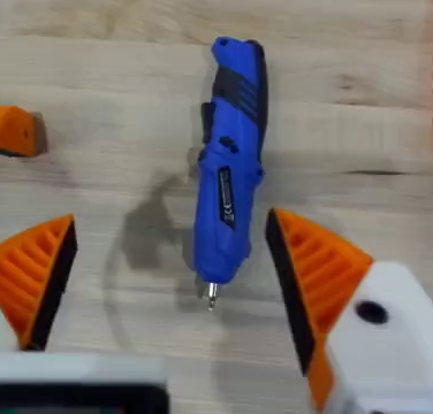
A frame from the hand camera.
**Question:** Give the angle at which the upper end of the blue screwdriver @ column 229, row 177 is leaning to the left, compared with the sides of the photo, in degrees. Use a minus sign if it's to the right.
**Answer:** -8

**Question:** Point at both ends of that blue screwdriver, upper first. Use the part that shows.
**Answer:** column 248, row 38 and column 210, row 310

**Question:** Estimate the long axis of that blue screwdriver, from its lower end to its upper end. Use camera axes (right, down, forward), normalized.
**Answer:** (0.14, -0.99, 0.03)

